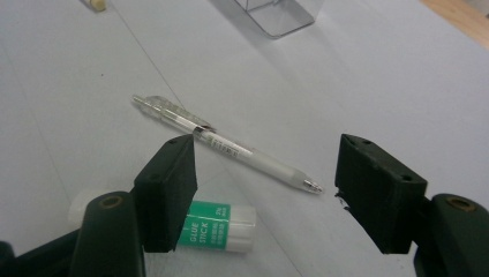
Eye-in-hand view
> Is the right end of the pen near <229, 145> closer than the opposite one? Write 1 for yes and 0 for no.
1
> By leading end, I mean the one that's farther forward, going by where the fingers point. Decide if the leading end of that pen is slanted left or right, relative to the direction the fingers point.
left
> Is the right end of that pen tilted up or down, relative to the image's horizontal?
down
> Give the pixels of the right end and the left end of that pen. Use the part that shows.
<321, 193> and <133, 95>
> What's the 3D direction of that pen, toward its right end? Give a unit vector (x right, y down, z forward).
(0.88, 0.45, -0.12)
